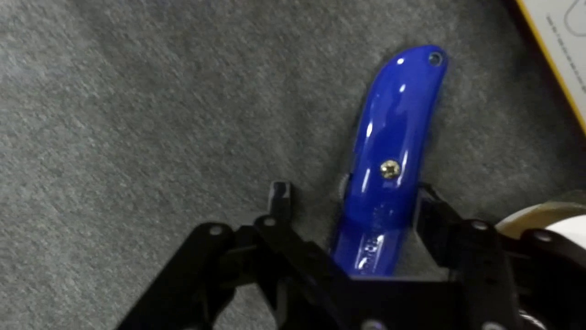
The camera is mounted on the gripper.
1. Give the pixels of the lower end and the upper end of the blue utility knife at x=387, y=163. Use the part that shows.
x=357, y=278 and x=418, y=43
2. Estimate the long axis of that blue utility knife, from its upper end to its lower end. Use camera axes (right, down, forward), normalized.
x=-0.20, y=0.97, z=0.16
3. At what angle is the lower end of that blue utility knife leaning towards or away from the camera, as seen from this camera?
6 degrees away
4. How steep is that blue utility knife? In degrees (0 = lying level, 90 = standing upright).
1 degree
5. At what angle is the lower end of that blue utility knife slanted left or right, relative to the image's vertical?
14 degrees left
